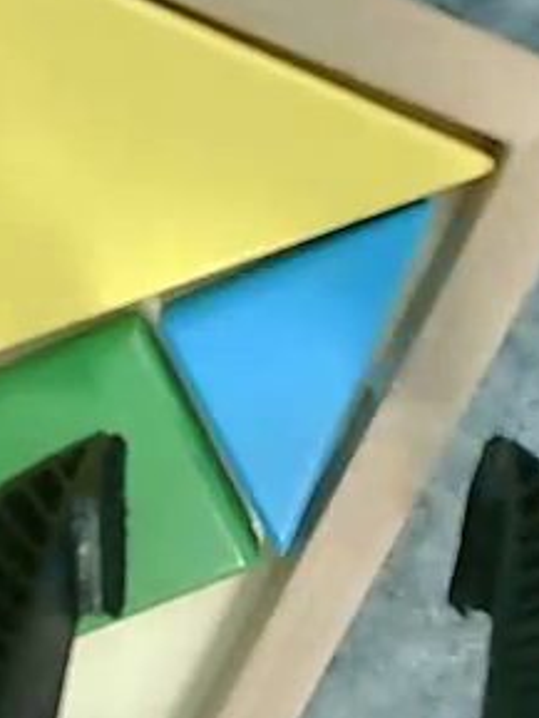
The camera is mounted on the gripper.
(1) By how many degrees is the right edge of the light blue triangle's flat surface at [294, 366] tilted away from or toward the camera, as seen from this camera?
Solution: 5 degrees away.
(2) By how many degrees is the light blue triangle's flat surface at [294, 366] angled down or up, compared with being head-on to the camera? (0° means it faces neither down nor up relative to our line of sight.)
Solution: 21 degrees down.
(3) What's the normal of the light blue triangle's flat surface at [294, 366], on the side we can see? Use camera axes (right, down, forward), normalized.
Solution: (0.06, 0.35, -0.93)
